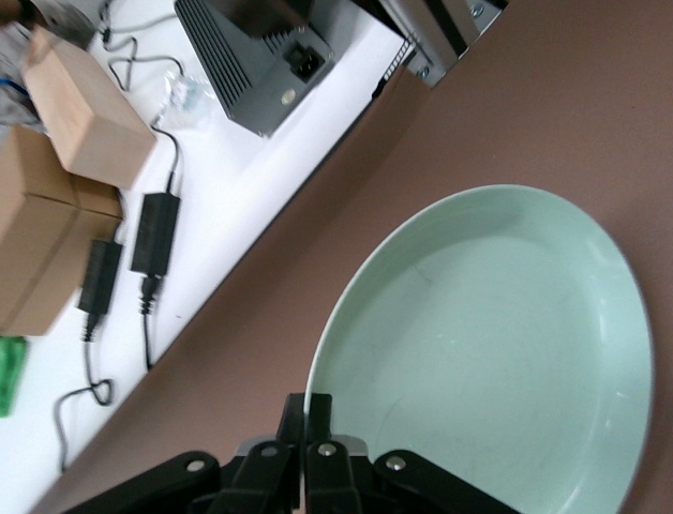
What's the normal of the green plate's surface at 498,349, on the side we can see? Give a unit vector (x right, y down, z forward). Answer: (0.26, 0.03, -0.97)
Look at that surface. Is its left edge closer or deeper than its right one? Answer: Closer.
